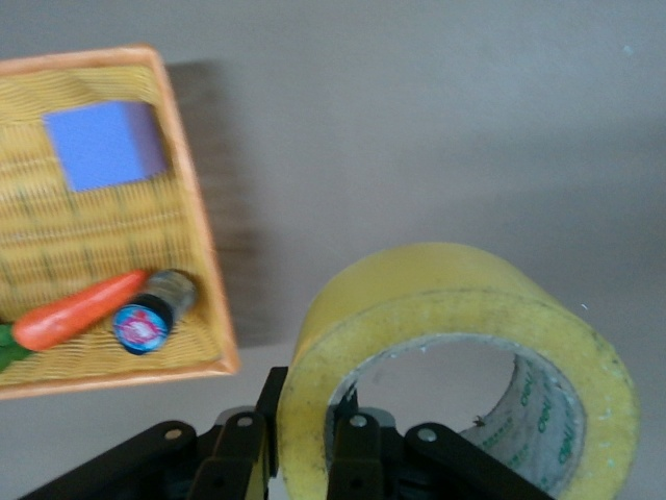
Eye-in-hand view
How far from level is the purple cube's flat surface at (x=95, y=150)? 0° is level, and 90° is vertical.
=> 1 degree
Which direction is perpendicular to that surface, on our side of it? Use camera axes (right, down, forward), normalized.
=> [0.04, 0.29, -0.96]
